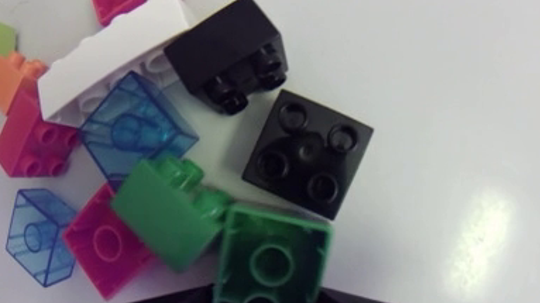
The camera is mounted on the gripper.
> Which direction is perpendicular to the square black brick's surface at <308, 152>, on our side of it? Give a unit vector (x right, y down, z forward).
x=-0.09, y=-0.04, z=-1.00
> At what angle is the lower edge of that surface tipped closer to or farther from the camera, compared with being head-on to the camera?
2° closer
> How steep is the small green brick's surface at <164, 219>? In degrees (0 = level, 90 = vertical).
4°
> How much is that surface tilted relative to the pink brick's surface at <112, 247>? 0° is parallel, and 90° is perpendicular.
3°
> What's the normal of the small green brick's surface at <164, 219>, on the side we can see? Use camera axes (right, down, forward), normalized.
x=-0.05, y=-0.07, z=-1.00
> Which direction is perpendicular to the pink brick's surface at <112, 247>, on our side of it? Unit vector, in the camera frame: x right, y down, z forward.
x=-0.07, y=-0.12, z=-0.99
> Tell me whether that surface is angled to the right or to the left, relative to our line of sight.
Left
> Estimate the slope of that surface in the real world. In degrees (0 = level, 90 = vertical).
3°
